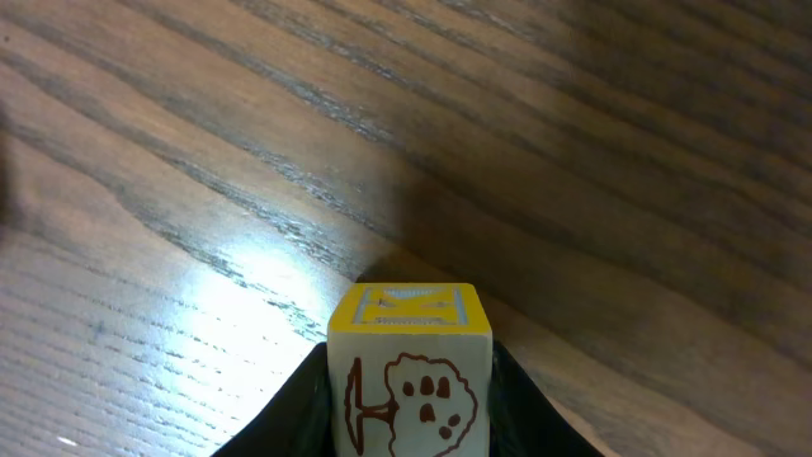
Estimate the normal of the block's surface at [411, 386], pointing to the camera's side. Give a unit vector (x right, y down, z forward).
x=0.01, y=0.08, z=-1.00
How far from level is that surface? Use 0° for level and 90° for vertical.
5°
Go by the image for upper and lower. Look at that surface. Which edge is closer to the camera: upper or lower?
The upper edge
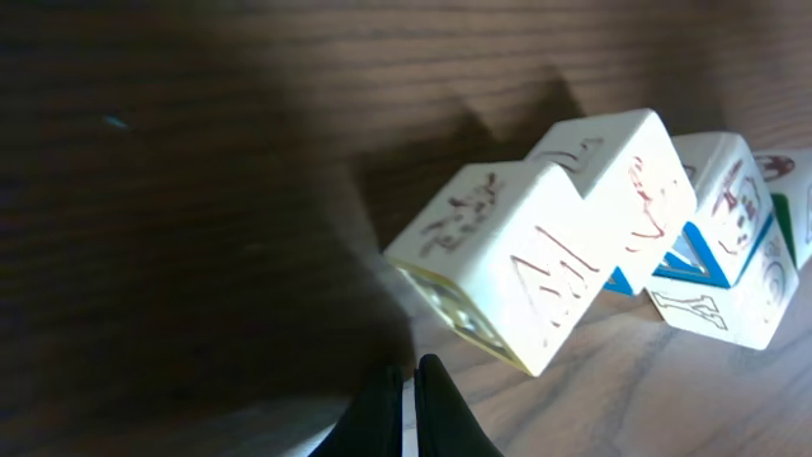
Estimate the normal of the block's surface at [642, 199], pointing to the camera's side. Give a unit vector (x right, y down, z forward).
x=0.46, y=0.08, z=-0.88
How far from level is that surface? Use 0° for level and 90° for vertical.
0°
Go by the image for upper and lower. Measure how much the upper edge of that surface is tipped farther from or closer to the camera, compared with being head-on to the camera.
Closer to the camera by 4°
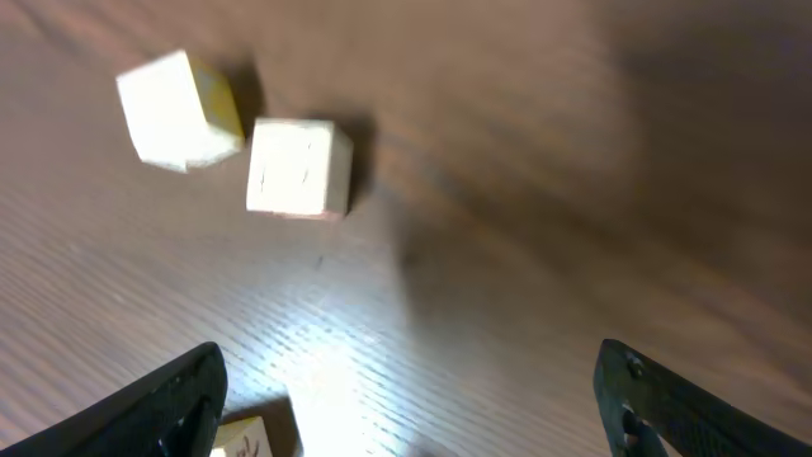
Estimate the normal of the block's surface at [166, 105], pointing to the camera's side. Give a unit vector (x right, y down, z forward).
x=-0.06, y=-0.04, z=-1.00
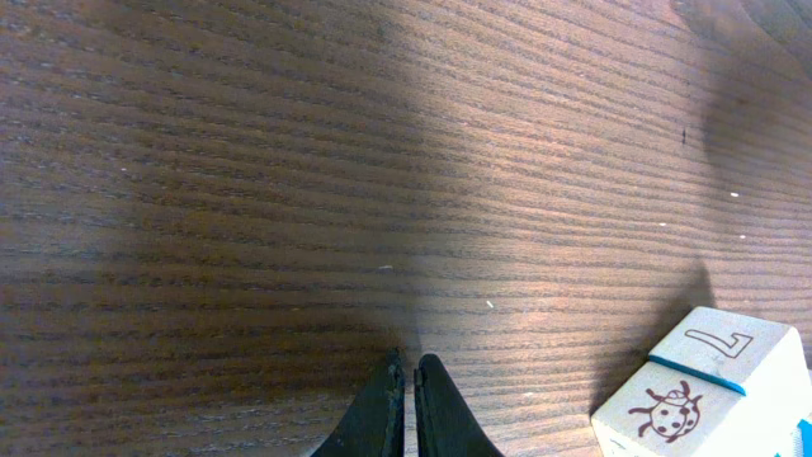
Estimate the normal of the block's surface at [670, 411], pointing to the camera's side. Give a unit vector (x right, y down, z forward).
x=-0.43, y=-0.86, z=-0.28
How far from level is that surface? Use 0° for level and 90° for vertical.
88°
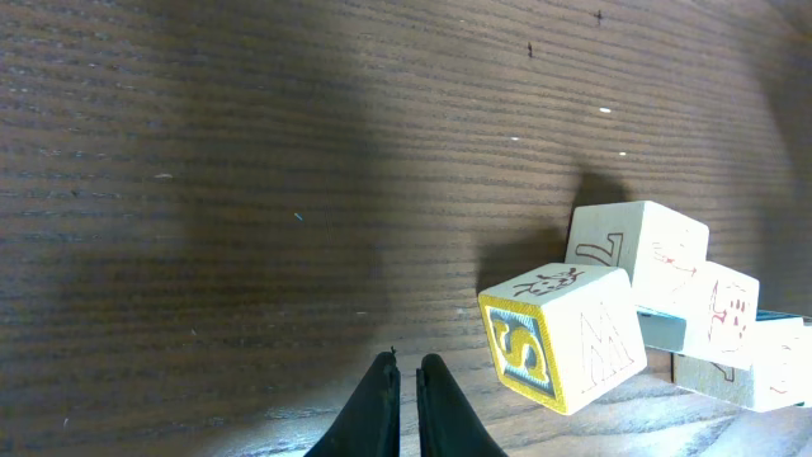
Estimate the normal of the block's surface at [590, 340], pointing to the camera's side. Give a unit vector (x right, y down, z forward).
x=0.40, y=-0.05, z=-0.91
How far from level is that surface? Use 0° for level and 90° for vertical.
1°
